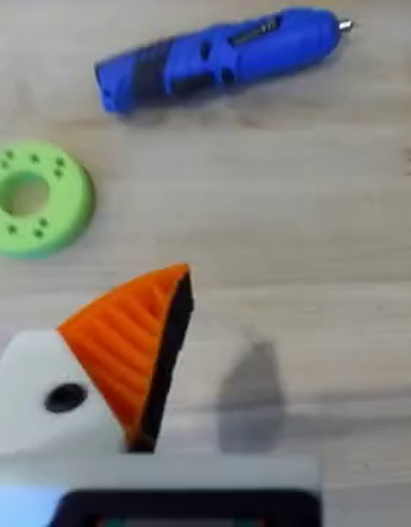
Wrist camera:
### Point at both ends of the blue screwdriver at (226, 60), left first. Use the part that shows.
(97, 92) and (351, 28)

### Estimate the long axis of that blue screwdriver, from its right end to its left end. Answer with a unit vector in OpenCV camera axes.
[-0.95, 0.29, 0.05]

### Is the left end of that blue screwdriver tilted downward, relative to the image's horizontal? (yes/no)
yes

